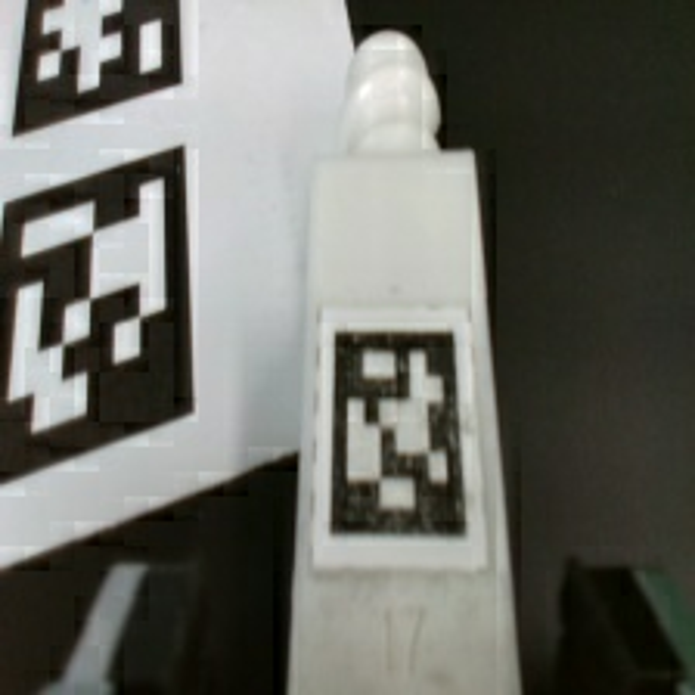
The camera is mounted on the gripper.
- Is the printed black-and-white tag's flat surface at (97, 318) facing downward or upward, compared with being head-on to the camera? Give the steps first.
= Normal (right, down, forward): [-0.03, -0.52, -0.85]
Result: Upward.
